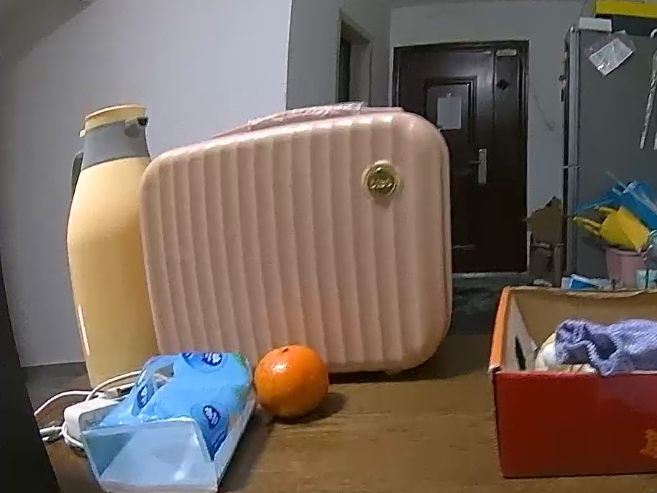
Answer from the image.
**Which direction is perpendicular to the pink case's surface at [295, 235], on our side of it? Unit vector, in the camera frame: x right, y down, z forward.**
[-0.28, 0.14, -0.95]

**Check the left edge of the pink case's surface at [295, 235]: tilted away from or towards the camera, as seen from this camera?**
Away

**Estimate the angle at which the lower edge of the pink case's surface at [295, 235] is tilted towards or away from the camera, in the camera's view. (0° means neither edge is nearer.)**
Away by 7 deg

